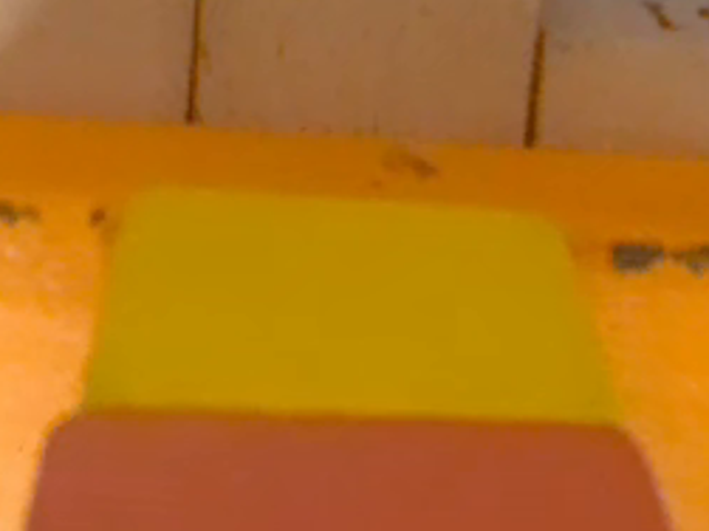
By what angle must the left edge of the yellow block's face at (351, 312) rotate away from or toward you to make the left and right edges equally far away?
turn it away from me by 3°
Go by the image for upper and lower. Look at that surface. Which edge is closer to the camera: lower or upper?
the lower edge
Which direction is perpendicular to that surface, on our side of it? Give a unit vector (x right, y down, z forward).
(0.02, -0.92, -0.40)
